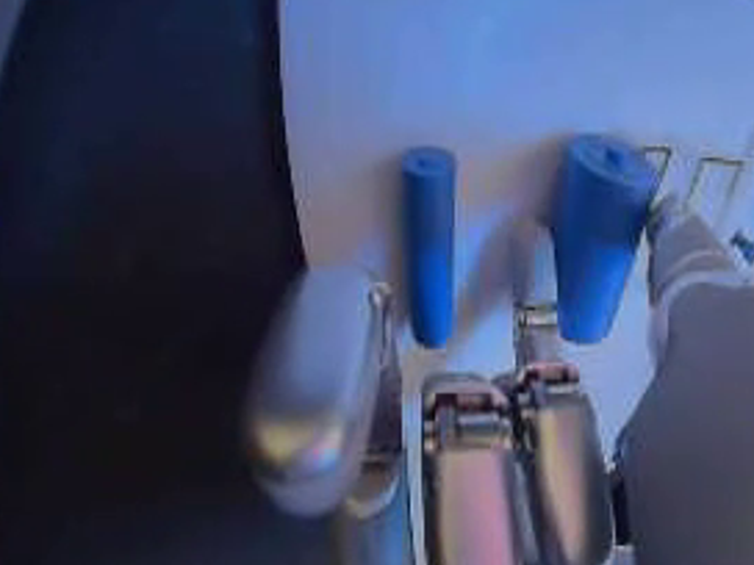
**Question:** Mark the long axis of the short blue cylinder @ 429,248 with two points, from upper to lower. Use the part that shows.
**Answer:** 428,147 and 435,347

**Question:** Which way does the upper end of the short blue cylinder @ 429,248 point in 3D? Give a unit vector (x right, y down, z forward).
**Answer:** x=-0.15, y=-0.77, z=-0.62

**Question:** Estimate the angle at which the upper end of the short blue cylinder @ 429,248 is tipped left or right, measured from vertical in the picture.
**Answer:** left by 2 degrees

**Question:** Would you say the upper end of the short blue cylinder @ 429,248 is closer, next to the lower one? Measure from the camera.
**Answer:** yes

